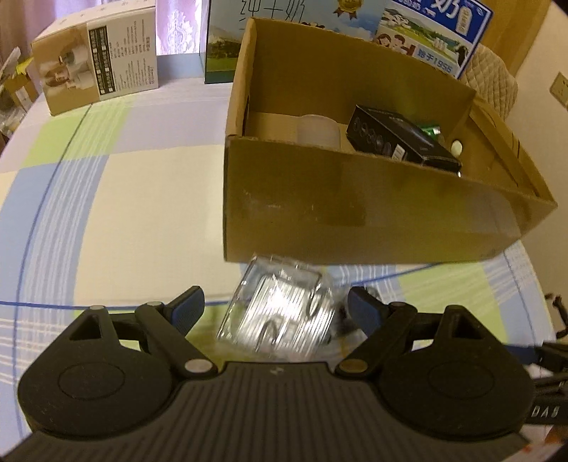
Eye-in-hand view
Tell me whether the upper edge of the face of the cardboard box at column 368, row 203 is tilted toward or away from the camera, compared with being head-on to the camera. Toward.
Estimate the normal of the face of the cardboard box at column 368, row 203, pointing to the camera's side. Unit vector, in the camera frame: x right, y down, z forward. x=0.05, y=0.87, z=-0.49
